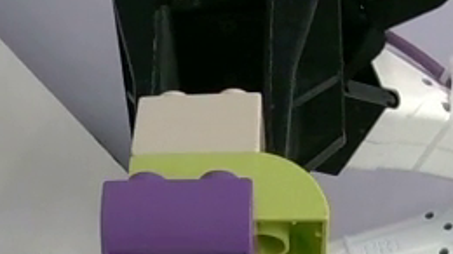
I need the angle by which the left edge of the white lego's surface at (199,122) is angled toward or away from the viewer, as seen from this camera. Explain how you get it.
Normal (right, down, forward): [-0.05, -0.67, -0.74]
Result: 7° away
